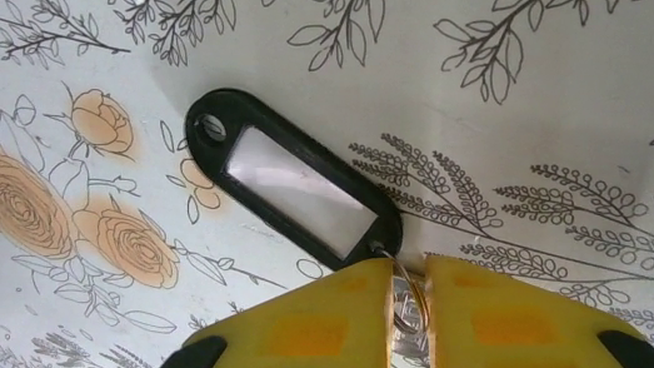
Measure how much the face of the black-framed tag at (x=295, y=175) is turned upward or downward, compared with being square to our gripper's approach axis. Down by 5°.
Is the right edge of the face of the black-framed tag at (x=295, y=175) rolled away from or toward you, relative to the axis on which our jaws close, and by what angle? Toward by 20°.
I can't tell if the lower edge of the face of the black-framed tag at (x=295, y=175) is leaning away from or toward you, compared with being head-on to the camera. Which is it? Away.
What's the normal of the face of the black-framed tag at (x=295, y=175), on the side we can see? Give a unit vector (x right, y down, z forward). [-0.45, 0.61, -0.66]
